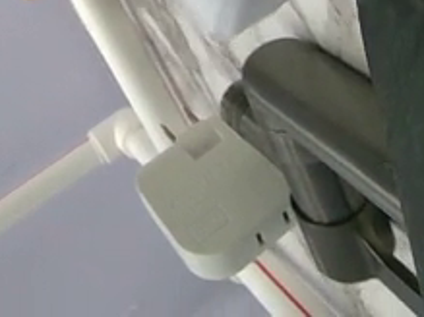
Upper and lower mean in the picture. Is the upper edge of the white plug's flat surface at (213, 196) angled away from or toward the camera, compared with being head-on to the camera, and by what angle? Away by 35 degrees.
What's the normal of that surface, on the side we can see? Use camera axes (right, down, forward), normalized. [-0.23, -0.59, -0.77]
